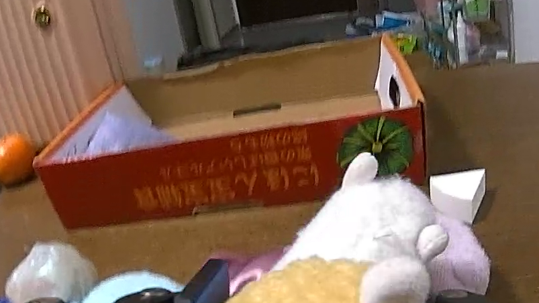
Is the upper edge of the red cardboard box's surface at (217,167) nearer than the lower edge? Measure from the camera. yes
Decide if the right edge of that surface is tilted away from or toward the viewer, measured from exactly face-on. toward
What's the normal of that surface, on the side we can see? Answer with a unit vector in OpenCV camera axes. x=-0.07, y=0.48, z=-0.87
